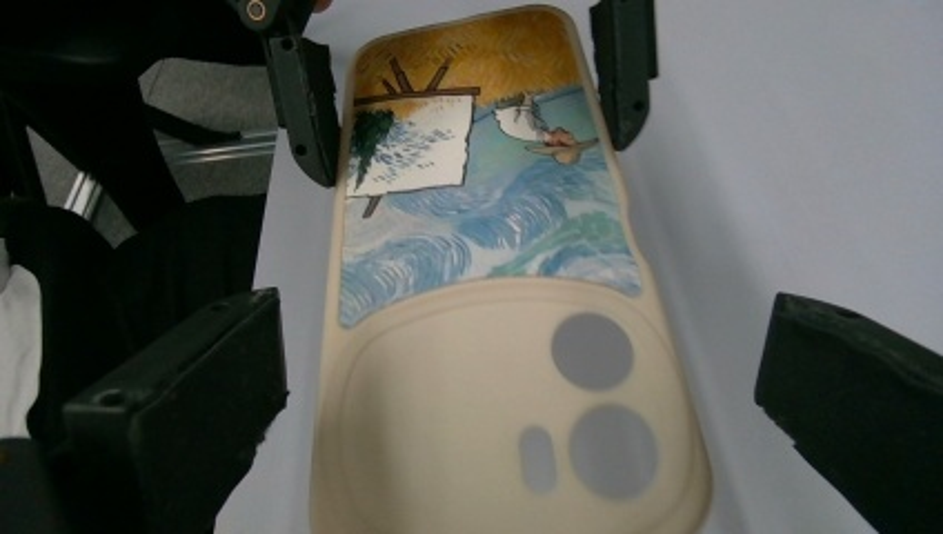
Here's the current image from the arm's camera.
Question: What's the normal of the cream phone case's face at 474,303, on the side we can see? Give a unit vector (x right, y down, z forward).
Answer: [-0.07, -0.47, -0.88]

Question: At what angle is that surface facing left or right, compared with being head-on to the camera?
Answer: 4 degrees left.

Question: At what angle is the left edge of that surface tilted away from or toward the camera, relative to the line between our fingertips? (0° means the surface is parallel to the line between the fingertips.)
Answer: 4 degrees away from the camera.

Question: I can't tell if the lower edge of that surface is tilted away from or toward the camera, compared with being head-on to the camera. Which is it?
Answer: Toward the camera.

